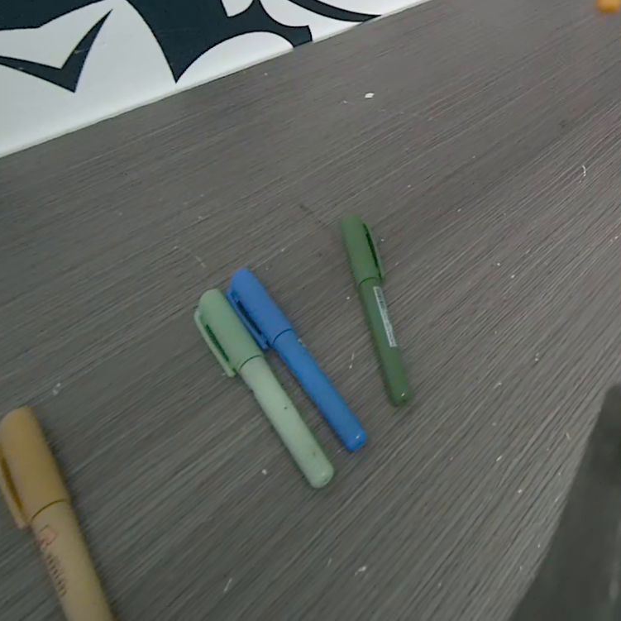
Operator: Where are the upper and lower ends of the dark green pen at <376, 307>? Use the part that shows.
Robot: <352, 214> and <401, 405>
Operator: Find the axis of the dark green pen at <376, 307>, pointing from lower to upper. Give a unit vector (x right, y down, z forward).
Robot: (-0.18, -0.76, 0.62)
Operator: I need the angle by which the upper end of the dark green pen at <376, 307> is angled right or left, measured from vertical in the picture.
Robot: 14° left
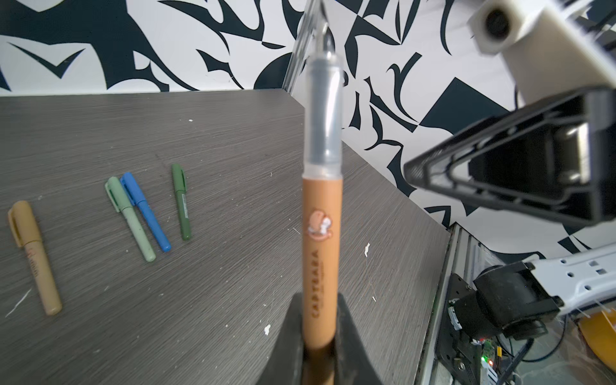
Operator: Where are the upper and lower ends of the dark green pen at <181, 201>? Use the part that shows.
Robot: <177, 163> and <186, 240>
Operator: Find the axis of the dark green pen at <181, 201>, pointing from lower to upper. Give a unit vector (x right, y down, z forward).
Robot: (-0.41, -0.76, 0.51)
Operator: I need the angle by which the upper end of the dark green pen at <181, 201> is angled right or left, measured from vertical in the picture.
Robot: 7° left
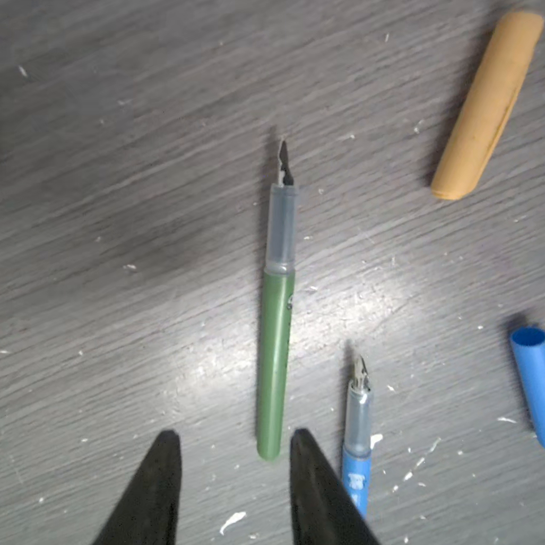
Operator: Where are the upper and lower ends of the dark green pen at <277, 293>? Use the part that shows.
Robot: <288, 140> and <265, 460>
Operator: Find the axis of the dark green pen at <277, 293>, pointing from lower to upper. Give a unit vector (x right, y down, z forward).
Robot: (0.07, -0.95, -0.31)
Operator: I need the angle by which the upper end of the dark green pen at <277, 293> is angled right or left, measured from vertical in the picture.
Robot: 4° right
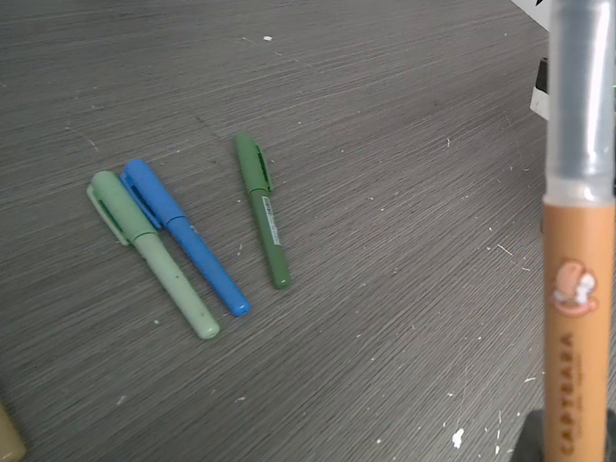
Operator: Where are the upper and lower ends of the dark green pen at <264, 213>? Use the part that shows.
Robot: <244, 134> and <283, 288>
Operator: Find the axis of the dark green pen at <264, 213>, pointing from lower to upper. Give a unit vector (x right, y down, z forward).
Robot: (-0.22, -0.80, 0.56)
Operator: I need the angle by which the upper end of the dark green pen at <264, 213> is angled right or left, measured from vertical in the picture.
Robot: 14° left
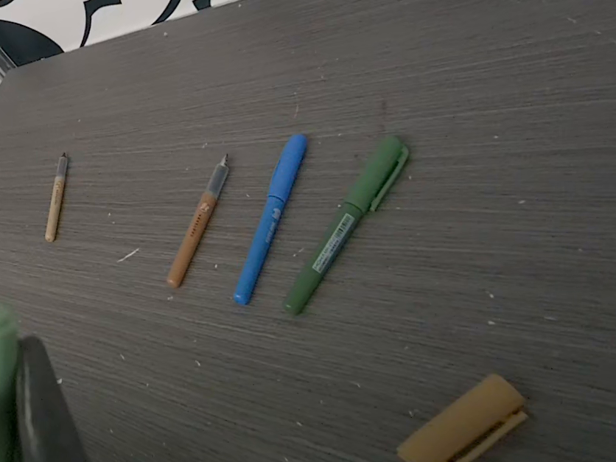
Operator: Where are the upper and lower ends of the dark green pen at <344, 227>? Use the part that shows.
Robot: <403, 140> and <287, 311>
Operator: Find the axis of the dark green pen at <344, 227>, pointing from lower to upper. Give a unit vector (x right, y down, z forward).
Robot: (0.53, -0.79, 0.32)
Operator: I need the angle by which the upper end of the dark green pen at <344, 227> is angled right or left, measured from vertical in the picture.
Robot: 34° right
